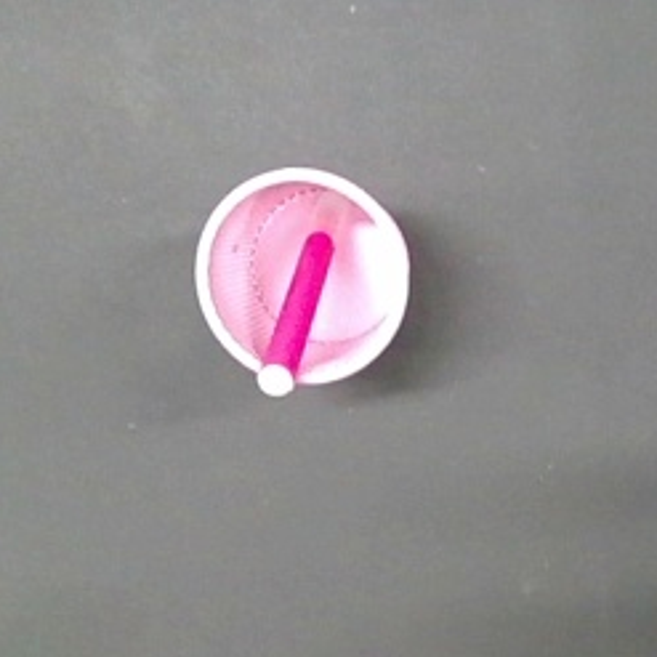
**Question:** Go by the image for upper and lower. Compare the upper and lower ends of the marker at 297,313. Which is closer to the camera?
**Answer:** Lower.

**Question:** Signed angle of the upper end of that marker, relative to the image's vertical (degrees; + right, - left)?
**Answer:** 18

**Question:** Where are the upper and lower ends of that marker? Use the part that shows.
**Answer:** 323,232 and 272,392

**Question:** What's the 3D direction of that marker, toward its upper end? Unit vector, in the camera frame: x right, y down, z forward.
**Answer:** [0.21, -0.68, 0.70]

